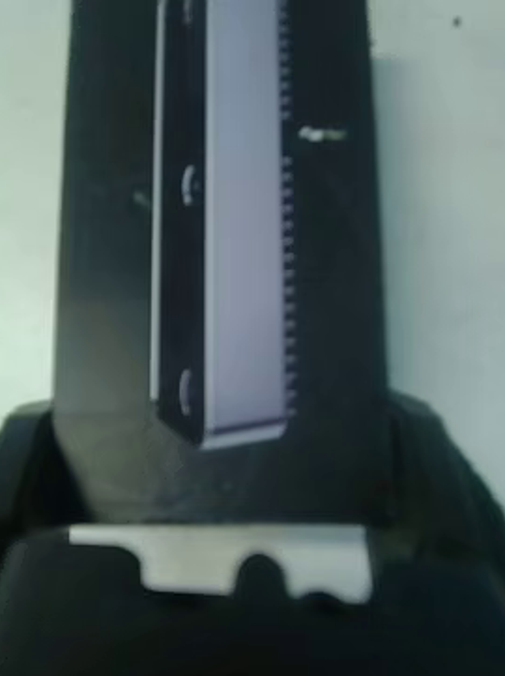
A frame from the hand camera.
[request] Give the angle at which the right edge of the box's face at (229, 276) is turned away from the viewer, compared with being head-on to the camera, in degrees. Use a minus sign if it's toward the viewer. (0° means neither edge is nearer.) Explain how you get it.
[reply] Normal (right, down, forward): x=0.00, y=-0.34, z=-0.94
Result: -3
